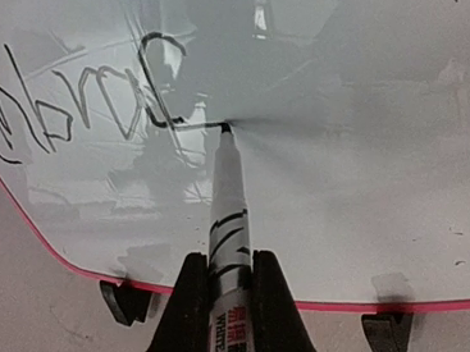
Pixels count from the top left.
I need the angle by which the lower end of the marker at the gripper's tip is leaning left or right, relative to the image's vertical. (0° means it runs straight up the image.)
1° right

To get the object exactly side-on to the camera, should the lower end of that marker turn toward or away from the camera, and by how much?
turn it 53° away from the camera

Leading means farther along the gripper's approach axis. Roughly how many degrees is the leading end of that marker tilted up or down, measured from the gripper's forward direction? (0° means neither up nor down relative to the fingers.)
9° down

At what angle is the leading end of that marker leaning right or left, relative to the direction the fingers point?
1° left

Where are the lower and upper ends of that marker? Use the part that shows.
(232, 351) and (227, 123)

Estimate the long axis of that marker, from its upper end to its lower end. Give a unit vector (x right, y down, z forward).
[0.02, 0.56, -0.83]

